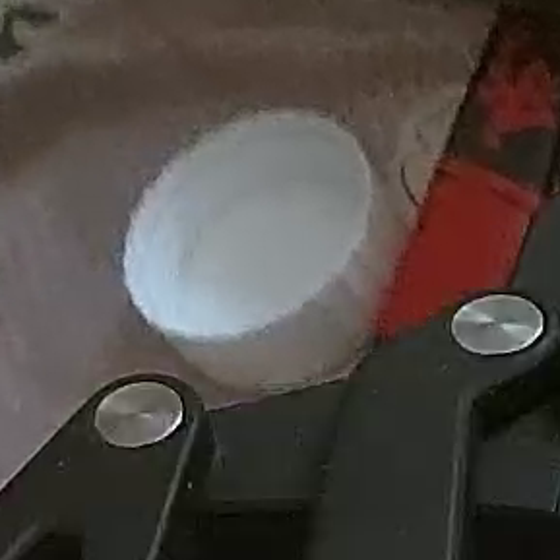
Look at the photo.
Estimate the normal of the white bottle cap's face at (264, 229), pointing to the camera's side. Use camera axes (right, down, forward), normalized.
x=-0.48, y=-0.53, z=-0.70

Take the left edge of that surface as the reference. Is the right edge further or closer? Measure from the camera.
closer

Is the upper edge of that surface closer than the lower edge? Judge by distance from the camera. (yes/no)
no

